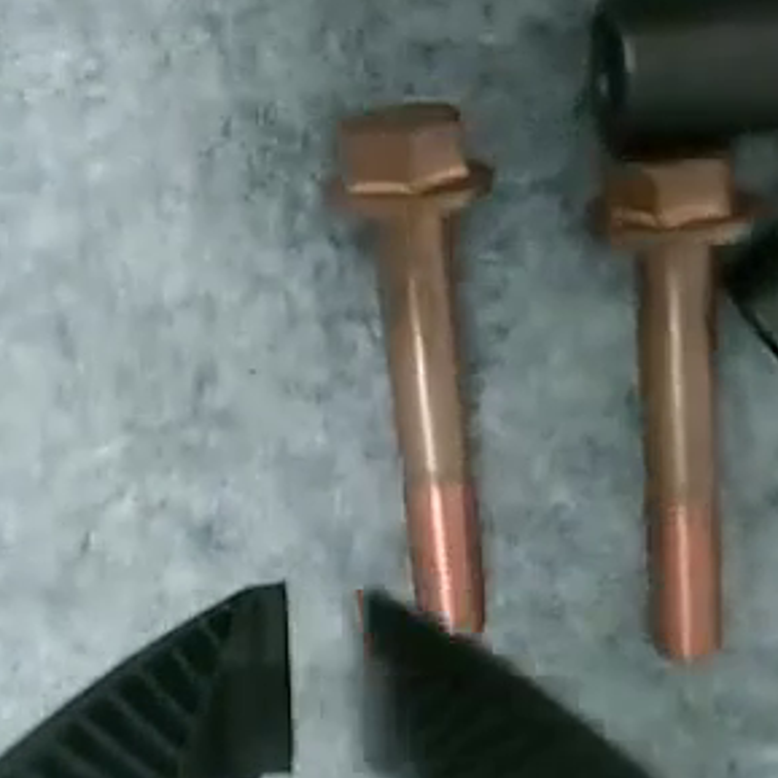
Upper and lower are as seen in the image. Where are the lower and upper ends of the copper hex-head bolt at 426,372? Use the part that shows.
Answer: 452,636 and 400,104
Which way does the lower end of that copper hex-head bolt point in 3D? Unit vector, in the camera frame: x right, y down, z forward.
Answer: x=0.10, y=0.90, z=0.42
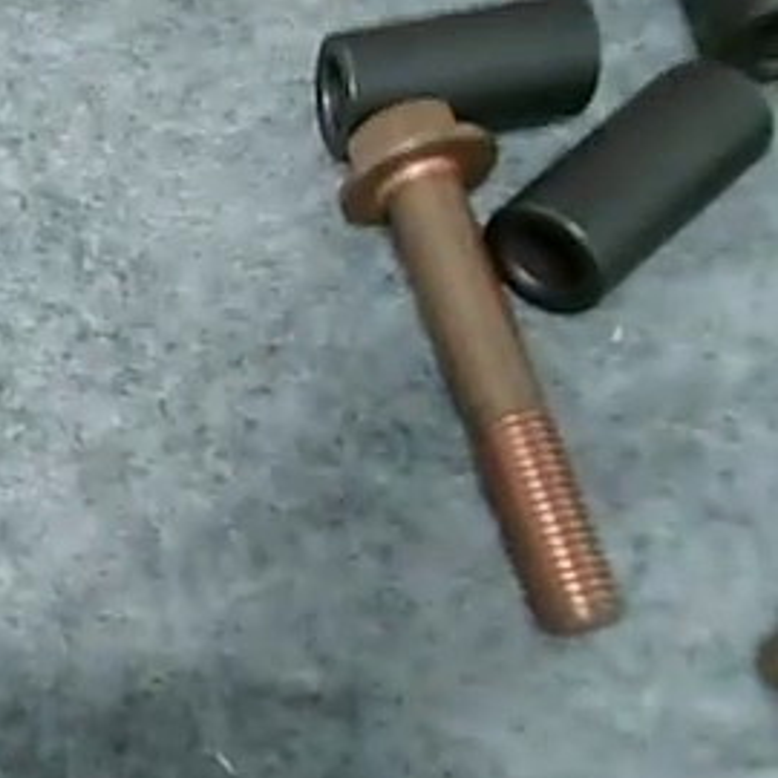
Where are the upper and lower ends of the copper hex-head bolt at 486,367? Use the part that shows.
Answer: 393,106 and 580,633
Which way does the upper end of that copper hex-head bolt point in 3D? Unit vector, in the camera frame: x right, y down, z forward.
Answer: x=-0.28, y=-0.89, z=0.36
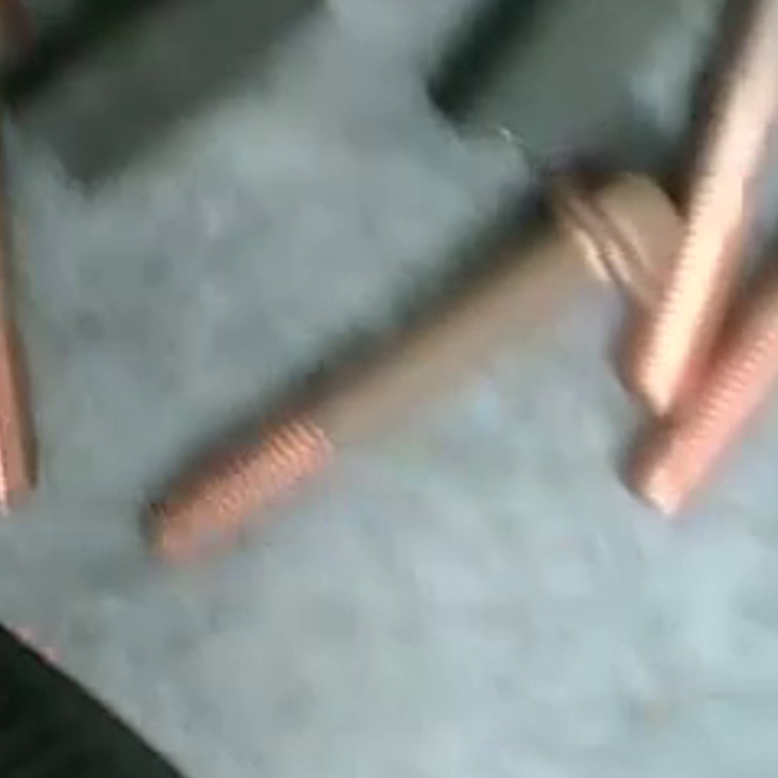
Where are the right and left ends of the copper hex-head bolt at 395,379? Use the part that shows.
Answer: 666,196 and 152,543
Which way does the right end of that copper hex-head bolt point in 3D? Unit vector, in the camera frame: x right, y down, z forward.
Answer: x=0.81, y=-0.59, z=-0.06
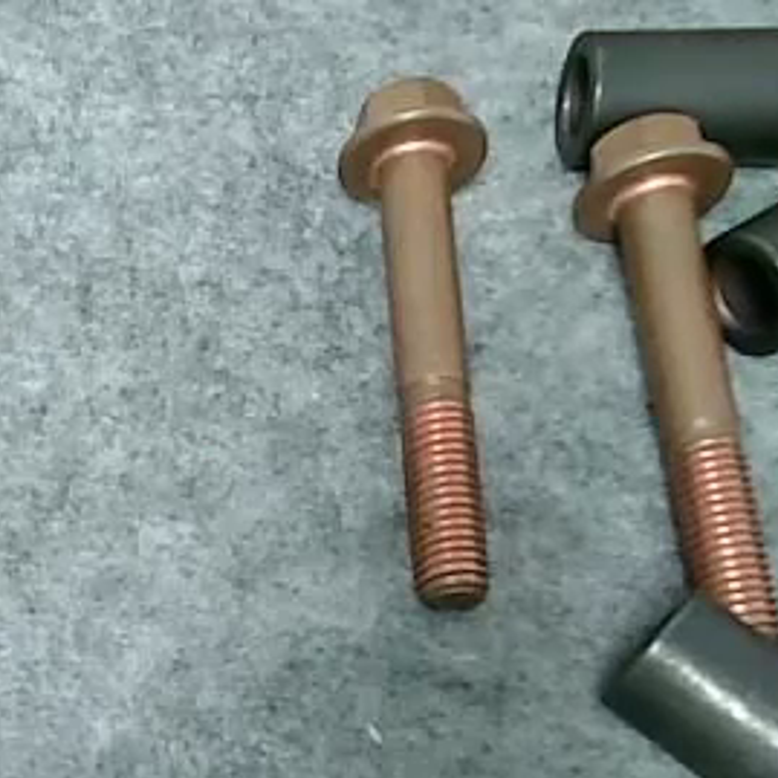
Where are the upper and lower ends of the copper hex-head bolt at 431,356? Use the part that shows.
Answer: 404,78 and 455,609
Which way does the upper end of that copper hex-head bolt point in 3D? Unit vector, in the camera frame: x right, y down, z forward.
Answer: x=-0.10, y=-0.88, z=0.47
